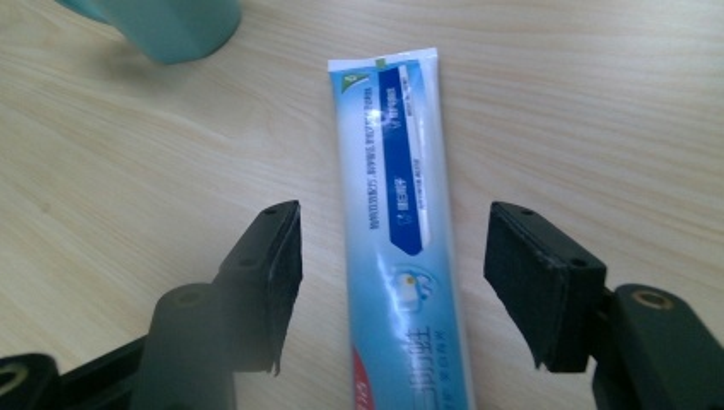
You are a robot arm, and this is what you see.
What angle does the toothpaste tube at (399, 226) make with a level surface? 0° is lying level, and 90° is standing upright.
7 degrees

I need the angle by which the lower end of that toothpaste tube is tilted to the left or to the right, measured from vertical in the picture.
Right by 5 degrees

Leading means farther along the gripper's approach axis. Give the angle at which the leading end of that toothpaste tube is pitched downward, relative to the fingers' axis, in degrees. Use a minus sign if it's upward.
-40

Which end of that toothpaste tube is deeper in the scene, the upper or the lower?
Upper

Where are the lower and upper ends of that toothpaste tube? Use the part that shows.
(414, 409) and (383, 54)

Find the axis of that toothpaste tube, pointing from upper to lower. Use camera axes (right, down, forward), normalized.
(0.02, 0.85, -0.53)

